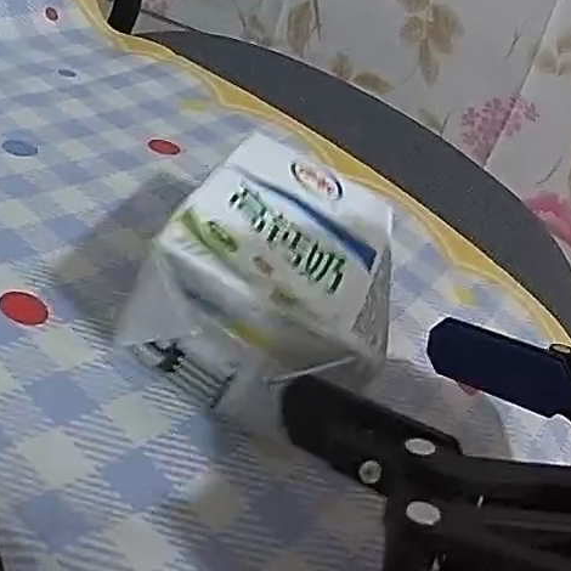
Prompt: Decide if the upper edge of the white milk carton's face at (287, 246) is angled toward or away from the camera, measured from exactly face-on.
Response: away

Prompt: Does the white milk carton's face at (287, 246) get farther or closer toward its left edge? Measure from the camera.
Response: closer

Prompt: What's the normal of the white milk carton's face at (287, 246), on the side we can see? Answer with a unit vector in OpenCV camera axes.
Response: x=0.47, y=-0.66, z=-0.59

